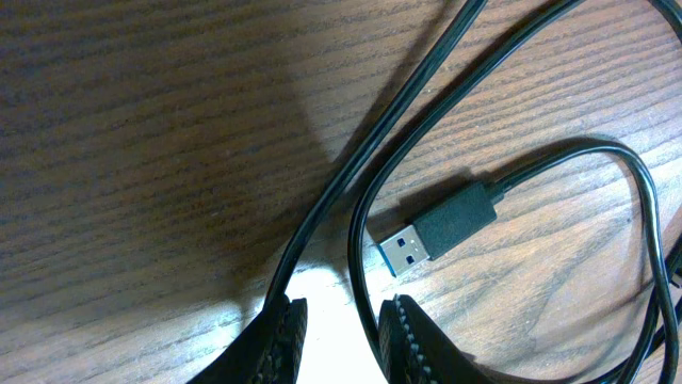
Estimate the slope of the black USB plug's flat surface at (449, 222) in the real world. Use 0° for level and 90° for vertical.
12 degrees
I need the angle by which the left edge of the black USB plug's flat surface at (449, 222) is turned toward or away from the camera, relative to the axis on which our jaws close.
11 degrees toward the camera
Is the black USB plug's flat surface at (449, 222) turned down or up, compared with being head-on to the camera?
down
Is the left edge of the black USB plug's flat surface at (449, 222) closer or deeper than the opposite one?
closer
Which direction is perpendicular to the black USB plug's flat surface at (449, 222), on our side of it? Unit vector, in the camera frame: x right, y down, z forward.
(0.19, 0.09, -0.98)
